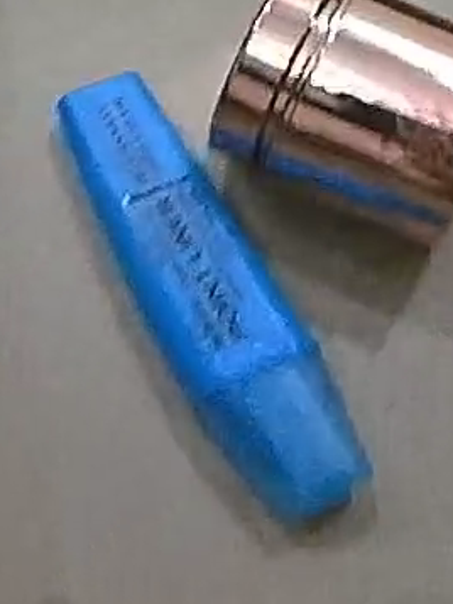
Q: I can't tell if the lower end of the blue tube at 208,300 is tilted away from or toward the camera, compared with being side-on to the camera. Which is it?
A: Toward
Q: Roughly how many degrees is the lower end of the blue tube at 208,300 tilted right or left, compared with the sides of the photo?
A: Right by 30°
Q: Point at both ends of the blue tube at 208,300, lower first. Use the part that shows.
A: 336,509 and 90,82
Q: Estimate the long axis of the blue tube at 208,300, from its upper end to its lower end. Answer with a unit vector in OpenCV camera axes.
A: x=0.46, y=0.85, z=-0.26
